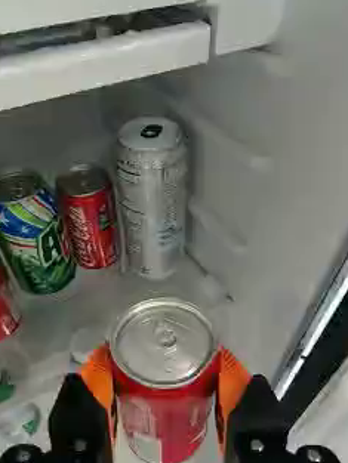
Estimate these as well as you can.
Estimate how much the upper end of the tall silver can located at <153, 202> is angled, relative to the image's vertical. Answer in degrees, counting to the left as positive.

0

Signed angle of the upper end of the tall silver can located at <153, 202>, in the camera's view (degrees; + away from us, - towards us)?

-32

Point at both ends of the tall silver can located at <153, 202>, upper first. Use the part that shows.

<153, 117> and <153, 278>

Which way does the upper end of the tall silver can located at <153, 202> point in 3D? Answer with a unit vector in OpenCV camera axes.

(0.04, -0.82, -0.58)

